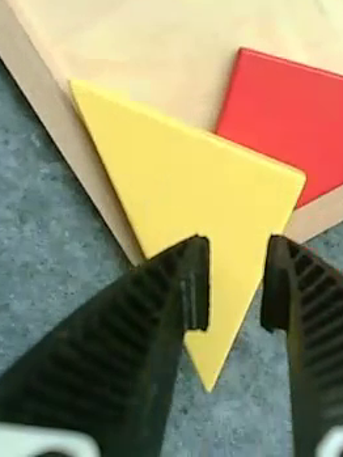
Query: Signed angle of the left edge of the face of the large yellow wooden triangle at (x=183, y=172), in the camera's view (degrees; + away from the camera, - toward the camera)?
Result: 12
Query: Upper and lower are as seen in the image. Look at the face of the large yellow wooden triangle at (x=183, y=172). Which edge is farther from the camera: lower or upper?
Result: Lower
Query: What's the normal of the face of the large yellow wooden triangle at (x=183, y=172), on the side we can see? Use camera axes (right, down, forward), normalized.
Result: [-0.22, 0.29, -0.93]
